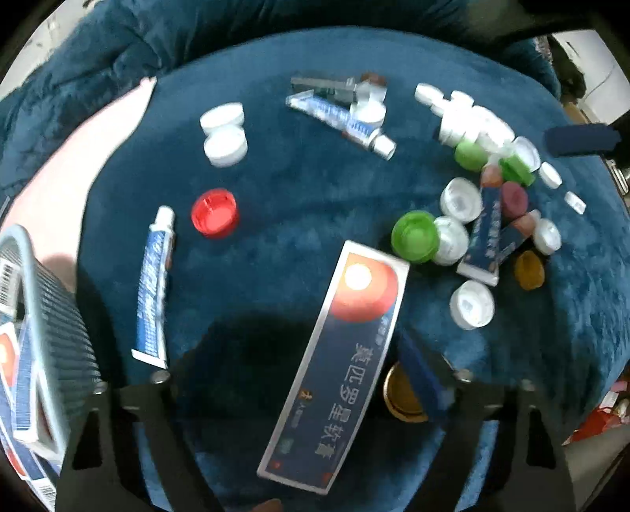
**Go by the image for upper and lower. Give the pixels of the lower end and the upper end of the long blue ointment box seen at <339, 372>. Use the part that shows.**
<287, 488> and <379, 249>

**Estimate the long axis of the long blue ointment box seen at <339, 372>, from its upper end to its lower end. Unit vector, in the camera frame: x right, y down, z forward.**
[-0.35, 0.87, -0.35]

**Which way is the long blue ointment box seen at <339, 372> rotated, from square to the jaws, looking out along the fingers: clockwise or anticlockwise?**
clockwise

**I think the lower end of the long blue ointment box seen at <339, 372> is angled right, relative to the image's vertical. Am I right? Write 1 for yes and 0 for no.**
0

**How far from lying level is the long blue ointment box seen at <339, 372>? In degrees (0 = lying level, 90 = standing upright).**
0 degrees

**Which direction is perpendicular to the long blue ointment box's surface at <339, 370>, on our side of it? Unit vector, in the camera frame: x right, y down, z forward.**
[0.00, -0.38, -0.93]

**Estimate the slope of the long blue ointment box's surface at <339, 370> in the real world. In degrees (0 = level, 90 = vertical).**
0 degrees

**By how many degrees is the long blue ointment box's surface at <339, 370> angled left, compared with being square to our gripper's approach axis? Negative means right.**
1

